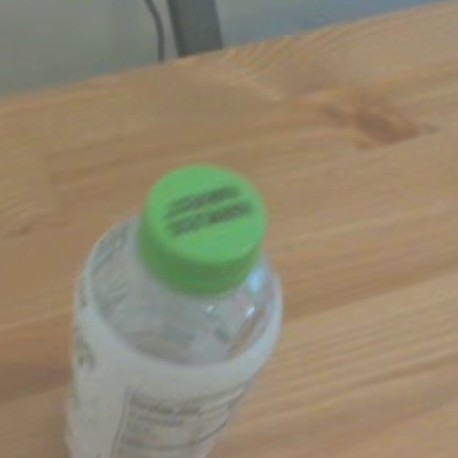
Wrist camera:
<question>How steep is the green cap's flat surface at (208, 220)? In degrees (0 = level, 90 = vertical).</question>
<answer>2°</answer>
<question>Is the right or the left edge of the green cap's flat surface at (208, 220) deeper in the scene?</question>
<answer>Right</answer>
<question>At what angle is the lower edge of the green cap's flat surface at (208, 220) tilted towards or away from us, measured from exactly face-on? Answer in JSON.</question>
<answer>{"direction": "towards", "degrees": 30}</answer>
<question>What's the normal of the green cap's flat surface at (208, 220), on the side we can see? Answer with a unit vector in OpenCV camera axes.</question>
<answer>(0.15, -0.48, -0.86)</answer>
